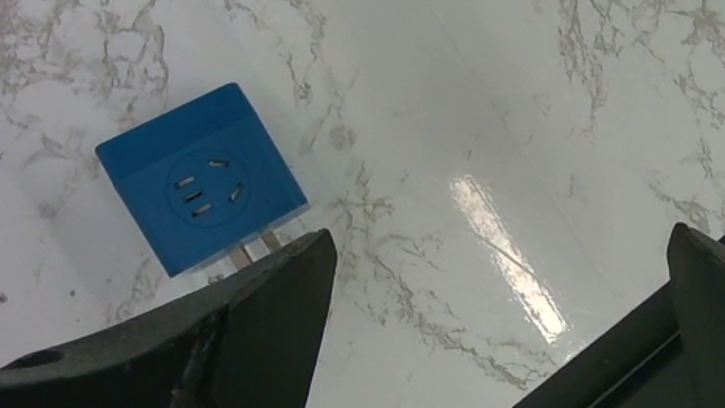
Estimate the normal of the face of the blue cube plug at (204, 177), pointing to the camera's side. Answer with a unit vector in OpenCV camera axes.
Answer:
(0.05, -0.06, -1.00)
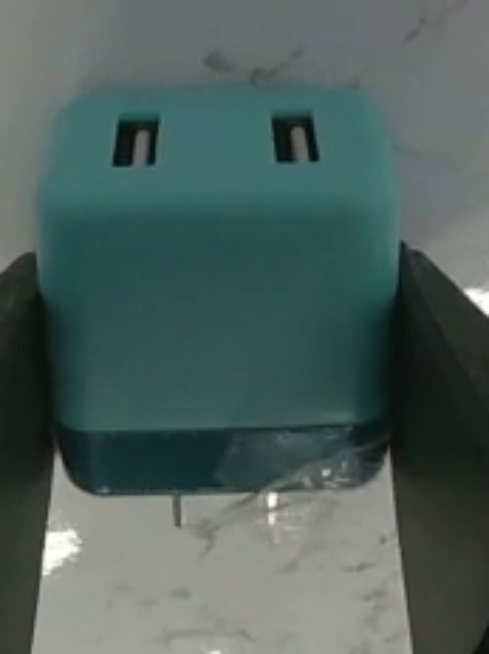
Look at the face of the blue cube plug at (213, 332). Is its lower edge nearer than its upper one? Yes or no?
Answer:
no
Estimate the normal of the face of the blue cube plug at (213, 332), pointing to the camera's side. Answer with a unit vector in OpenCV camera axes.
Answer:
(0.05, 0.51, -0.86)
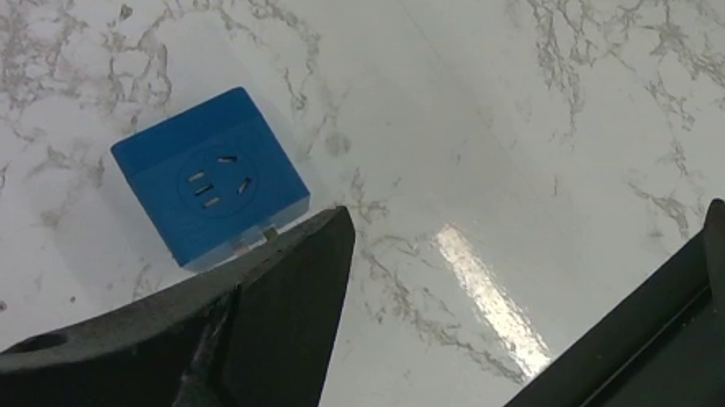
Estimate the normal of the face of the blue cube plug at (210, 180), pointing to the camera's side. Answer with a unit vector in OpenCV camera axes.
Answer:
(0.08, -0.15, -0.99)
